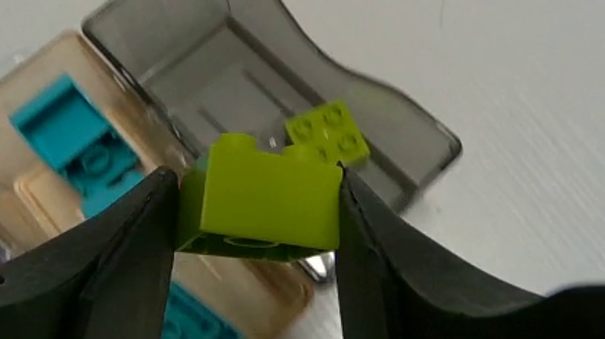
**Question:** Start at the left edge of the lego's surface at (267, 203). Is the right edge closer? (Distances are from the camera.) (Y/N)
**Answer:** N

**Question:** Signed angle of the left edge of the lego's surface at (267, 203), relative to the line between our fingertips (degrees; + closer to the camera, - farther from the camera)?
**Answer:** 17

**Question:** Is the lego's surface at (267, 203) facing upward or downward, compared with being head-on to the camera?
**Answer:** Up

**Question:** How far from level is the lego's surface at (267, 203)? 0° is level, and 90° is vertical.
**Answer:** 21 deg

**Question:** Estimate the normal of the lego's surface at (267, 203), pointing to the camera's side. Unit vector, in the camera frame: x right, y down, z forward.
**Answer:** [0.33, -0.22, -0.92]

